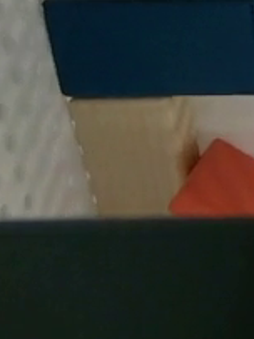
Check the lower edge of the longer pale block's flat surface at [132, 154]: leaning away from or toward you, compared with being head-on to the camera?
Away.
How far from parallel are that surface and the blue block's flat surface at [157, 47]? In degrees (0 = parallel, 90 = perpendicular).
2 deg.
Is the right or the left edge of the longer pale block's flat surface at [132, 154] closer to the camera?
Right.
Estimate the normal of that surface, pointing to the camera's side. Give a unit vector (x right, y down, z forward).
[-0.46, 0.51, -0.73]
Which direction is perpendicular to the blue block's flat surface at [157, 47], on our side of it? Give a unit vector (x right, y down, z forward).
[-0.44, 0.52, -0.73]
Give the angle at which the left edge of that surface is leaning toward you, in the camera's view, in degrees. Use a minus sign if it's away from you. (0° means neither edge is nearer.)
-28
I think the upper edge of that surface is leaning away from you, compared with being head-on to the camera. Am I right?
No.
